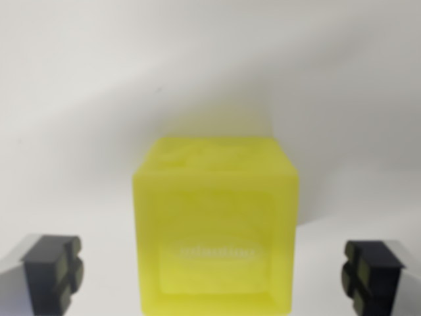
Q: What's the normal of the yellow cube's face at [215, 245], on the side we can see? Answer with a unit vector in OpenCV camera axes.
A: x=0.14, y=0.25, z=-0.96
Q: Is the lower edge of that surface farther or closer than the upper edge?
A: farther
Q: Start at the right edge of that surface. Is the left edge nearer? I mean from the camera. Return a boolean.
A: true
